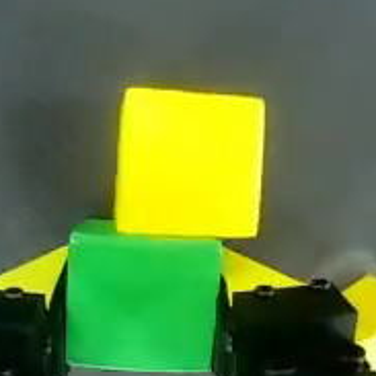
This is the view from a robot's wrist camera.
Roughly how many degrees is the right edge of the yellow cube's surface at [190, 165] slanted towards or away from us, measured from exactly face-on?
5° away
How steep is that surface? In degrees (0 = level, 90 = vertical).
7°
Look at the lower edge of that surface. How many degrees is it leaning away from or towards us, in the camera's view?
8° away
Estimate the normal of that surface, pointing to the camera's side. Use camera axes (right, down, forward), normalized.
(0.09, 0.18, -0.98)
